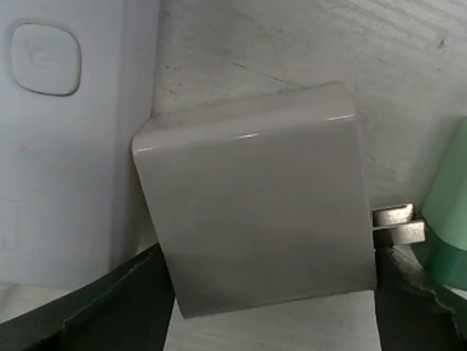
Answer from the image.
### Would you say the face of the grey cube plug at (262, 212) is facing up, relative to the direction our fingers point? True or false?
True

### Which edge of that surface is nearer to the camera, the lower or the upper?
Upper

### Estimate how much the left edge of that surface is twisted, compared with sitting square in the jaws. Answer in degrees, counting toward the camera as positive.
3

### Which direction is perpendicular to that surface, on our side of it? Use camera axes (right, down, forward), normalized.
[-0.07, 0.31, -0.95]

